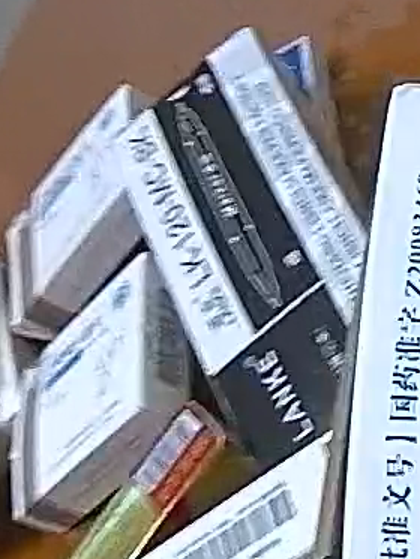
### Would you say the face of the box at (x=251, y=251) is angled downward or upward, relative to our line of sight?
upward

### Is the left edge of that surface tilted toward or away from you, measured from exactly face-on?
away from me

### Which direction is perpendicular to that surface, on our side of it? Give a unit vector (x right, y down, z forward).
[-0.57, -0.32, -0.76]

